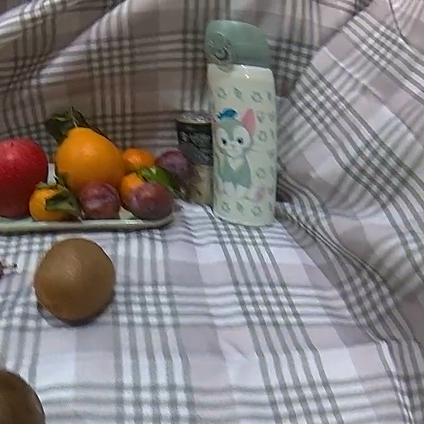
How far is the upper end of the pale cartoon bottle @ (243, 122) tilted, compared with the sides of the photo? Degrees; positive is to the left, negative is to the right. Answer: 4
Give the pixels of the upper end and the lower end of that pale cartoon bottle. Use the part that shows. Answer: (229, 20) and (244, 225)
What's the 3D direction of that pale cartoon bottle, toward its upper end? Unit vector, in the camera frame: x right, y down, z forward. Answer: x=0.03, y=-0.95, z=-0.30
